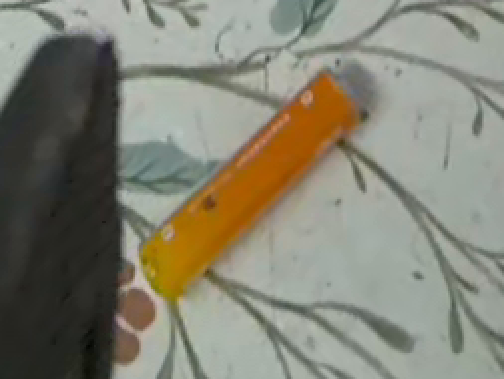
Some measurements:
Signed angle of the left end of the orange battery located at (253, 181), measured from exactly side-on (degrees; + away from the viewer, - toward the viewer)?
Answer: 2
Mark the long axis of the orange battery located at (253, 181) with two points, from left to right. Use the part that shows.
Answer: (150, 283) and (350, 86)
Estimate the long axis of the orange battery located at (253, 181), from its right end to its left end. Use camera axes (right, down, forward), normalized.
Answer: [-0.78, 0.62, 0.05]
